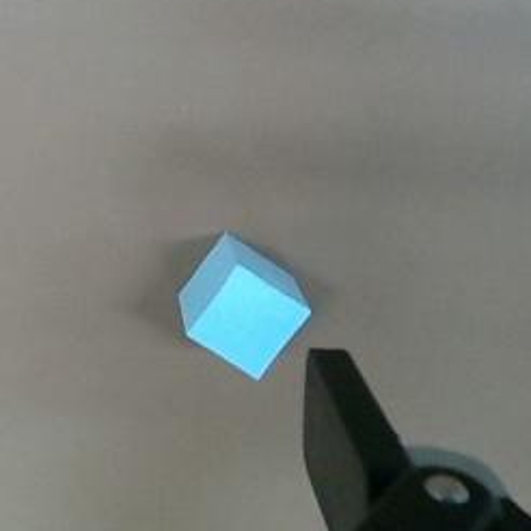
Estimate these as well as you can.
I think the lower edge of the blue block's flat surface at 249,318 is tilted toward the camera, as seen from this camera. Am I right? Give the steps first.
Normal (right, down, forward): (0.17, 0.36, -0.92)
Result: No
